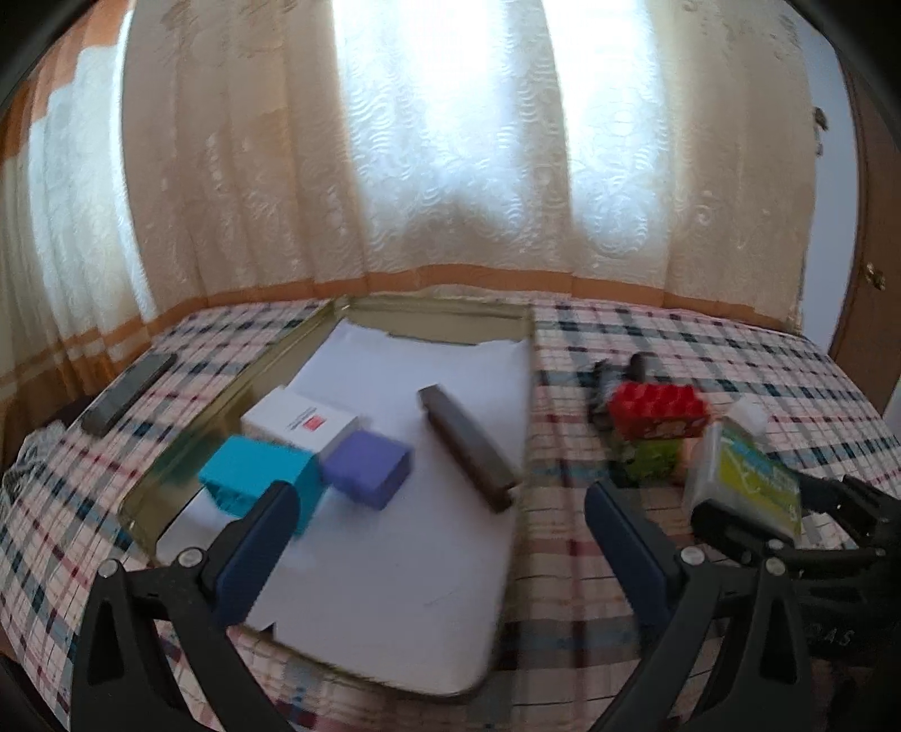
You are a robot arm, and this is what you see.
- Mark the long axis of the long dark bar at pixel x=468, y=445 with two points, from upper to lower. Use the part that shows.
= x=423, y=386 and x=514, y=504
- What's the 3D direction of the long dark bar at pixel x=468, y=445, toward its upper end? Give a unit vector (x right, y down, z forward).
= (-0.48, -0.51, 0.71)
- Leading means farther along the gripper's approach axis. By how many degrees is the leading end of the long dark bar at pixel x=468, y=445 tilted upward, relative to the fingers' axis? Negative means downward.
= 23
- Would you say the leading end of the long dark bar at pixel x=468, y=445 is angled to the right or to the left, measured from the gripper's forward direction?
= Left.
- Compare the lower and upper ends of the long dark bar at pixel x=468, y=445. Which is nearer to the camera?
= Lower.
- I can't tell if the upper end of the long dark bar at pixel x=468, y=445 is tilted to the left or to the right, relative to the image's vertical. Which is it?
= Left.
